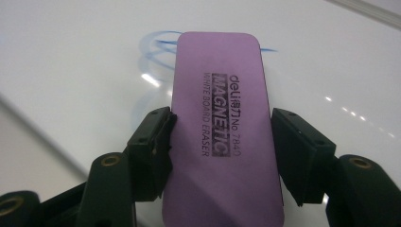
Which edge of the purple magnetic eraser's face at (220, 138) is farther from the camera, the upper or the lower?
Upper
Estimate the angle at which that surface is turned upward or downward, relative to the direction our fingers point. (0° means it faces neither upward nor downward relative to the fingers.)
41 deg up
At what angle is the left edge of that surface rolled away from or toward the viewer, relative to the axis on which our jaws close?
0 deg
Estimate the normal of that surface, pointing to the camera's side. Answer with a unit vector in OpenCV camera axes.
x=0.01, y=-0.39, z=-0.92
